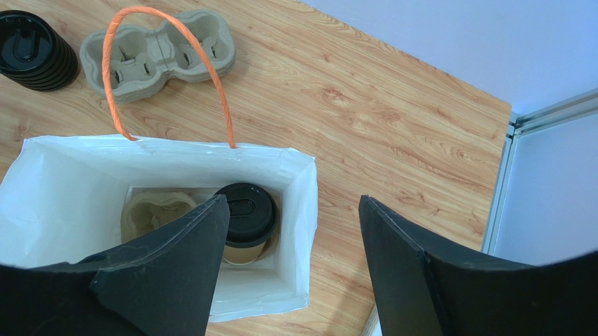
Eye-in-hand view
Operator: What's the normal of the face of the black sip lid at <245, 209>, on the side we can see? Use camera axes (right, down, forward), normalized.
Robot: x=0.02, y=-0.47, z=-0.88
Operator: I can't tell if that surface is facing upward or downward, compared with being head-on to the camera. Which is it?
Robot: Up.
